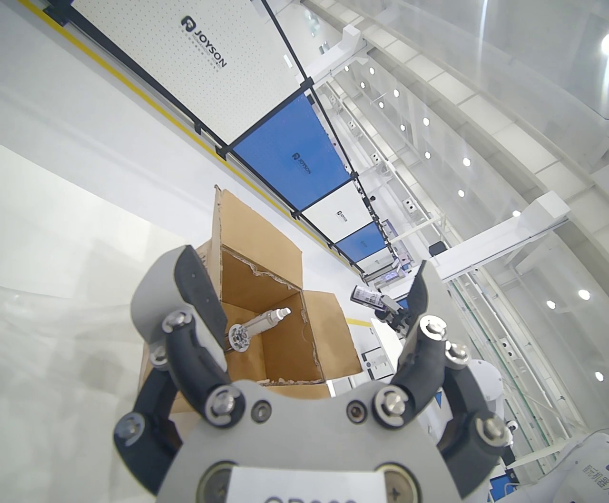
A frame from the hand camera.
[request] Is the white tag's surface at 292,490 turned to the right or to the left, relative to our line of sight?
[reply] left
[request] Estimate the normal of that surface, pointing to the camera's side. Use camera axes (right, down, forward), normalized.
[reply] x=-0.11, y=-0.79, z=-0.60
